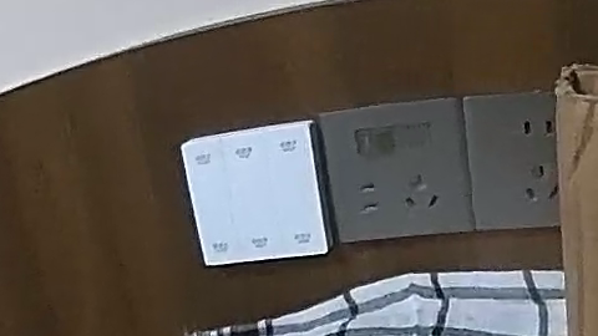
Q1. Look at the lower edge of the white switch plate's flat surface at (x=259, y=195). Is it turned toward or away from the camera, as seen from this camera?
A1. away

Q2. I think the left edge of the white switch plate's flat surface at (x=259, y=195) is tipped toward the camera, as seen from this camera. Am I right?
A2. no

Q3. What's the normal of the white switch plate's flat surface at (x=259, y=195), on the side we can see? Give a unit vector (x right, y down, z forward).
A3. x=-0.29, y=0.24, z=-0.93

